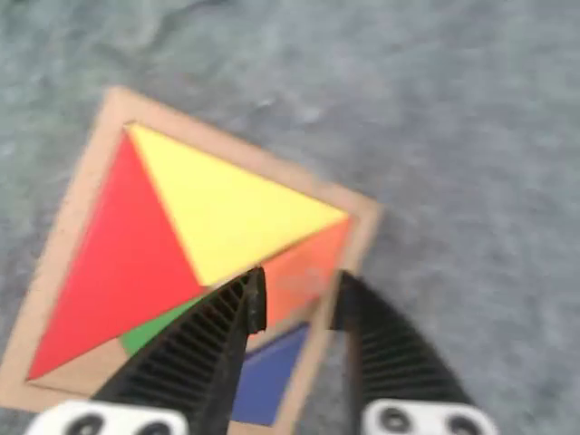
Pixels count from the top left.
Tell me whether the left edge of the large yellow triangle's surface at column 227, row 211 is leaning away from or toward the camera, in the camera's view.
toward the camera
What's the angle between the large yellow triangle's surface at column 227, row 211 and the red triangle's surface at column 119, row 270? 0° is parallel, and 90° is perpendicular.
2 degrees
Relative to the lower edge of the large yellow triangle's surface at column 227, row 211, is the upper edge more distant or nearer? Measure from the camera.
nearer
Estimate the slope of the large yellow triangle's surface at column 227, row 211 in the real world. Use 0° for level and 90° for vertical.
1 degree
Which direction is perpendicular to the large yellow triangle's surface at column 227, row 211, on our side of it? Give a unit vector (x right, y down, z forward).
x=0.31, y=0.15, z=-0.94
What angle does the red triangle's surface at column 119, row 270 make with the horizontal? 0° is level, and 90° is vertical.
2 degrees
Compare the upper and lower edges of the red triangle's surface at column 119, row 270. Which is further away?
the lower edge
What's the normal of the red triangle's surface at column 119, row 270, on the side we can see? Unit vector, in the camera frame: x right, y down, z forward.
x=0.27, y=0.15, z=-0.95
